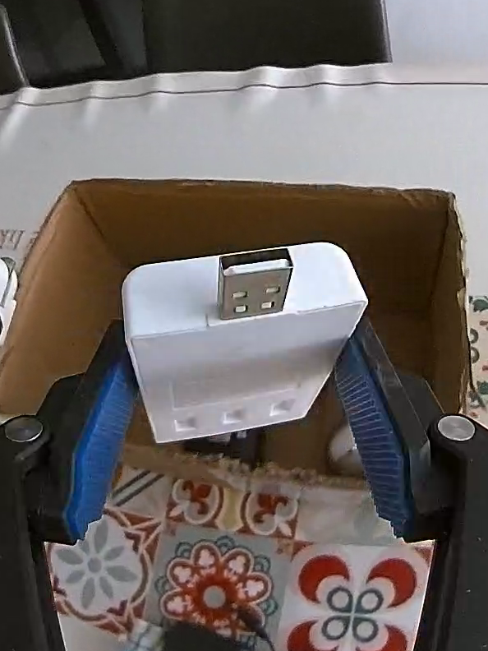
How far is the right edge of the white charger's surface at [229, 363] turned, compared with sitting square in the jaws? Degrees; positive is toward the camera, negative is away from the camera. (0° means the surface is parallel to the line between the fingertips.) -10
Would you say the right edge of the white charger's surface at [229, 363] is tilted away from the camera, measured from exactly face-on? yes
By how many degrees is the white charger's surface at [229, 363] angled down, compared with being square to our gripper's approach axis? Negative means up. 30
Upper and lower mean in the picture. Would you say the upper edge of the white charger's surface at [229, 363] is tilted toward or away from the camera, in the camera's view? toward
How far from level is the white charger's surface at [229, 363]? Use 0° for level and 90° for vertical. 86 degrees
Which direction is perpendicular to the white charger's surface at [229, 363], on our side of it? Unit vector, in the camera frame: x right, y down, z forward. (0.19, 0.84, -0.51)
